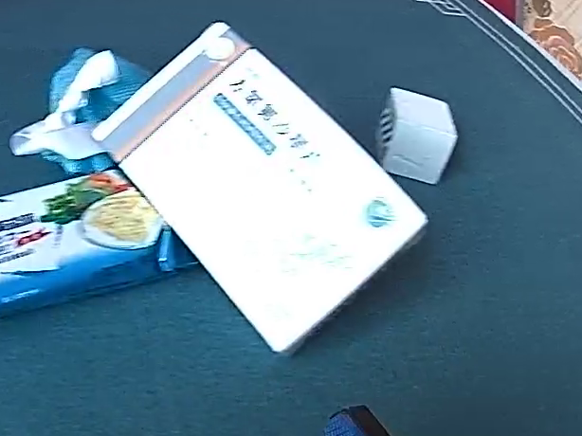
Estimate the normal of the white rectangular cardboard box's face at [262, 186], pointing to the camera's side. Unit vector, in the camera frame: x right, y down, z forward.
[-0.05, -0.22, -0.97]
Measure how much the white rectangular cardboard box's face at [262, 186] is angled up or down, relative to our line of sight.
16 degrees up
